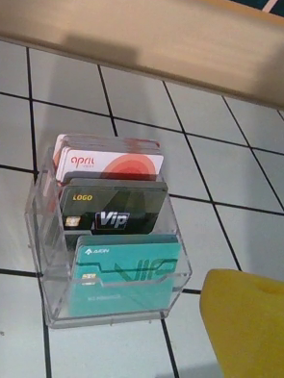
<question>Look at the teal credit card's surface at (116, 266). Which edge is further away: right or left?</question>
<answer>the right edge</answer>
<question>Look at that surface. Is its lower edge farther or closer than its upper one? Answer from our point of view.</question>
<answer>farther</answer>
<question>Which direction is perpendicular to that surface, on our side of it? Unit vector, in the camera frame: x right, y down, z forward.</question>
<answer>x=0.58, y=0.28, z=-0.77</answer>
